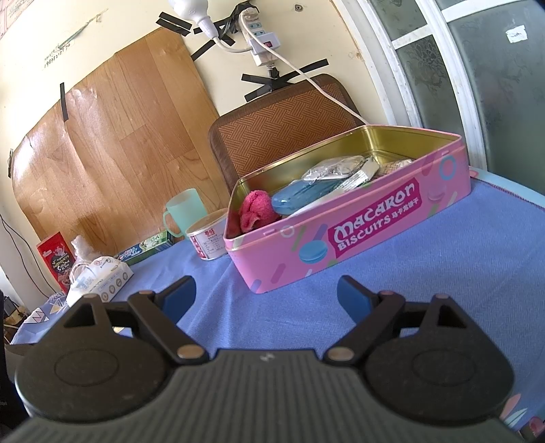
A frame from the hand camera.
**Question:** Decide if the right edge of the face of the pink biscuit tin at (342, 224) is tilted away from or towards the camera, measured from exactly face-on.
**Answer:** away

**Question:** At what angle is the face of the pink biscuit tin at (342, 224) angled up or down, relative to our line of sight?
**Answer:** down by 25 degrees

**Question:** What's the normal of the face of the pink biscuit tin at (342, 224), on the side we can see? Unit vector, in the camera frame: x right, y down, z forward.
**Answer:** x=0.08, y=0.39, z=-0.92

